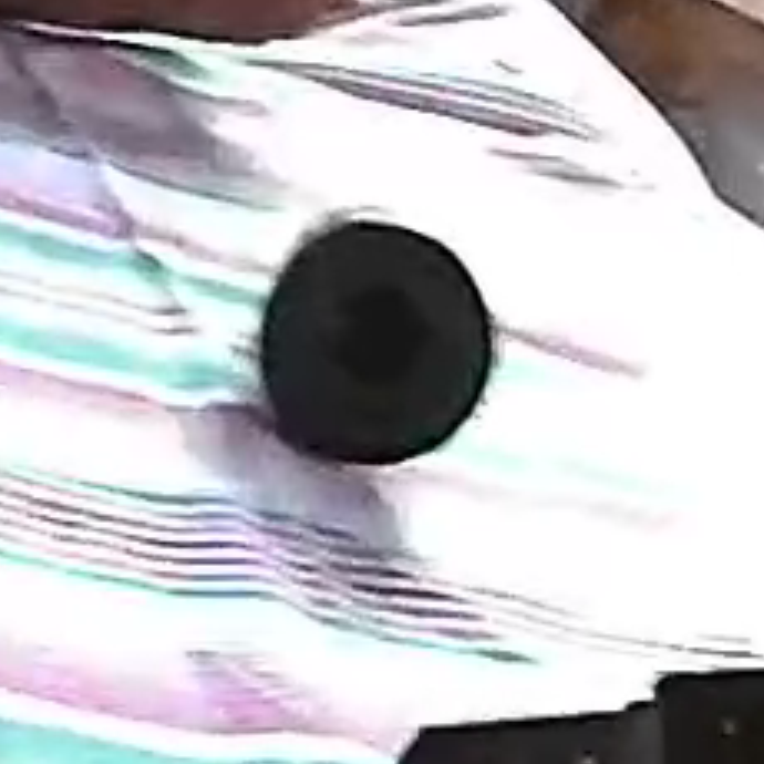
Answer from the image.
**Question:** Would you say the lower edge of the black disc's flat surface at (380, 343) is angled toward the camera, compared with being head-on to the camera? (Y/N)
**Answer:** N

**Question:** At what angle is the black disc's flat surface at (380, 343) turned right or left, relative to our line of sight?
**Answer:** right by 8 deg

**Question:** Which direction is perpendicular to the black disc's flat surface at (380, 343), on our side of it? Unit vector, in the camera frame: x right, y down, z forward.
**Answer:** (0.14, 0.20, -0.97)

